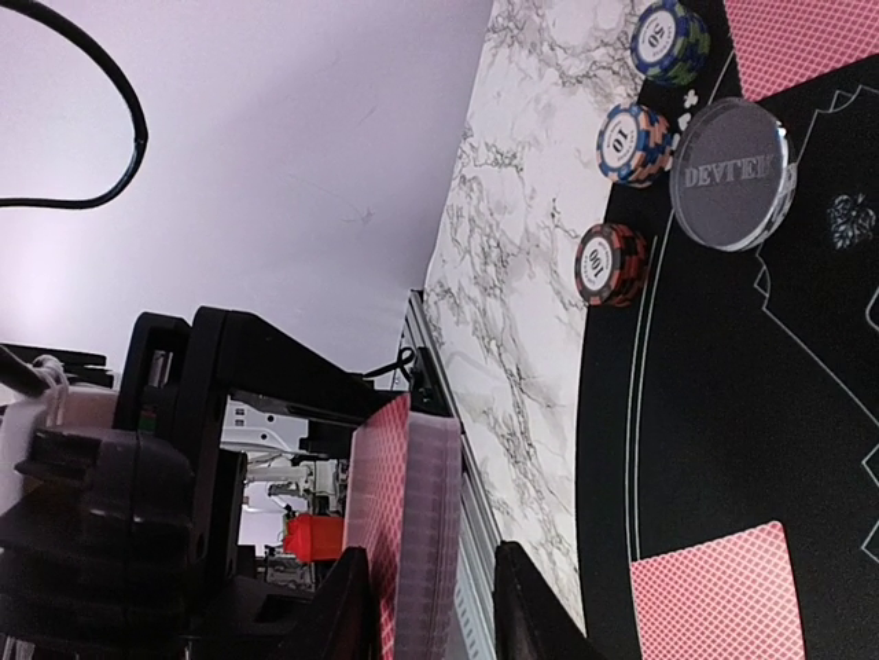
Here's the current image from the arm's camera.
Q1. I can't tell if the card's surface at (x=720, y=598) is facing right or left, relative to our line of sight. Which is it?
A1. Left.

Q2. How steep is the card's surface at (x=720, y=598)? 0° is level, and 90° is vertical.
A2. 1°.

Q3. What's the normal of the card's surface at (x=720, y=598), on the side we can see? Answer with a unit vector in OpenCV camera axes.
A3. [-0.95, -0.08, -0.29]

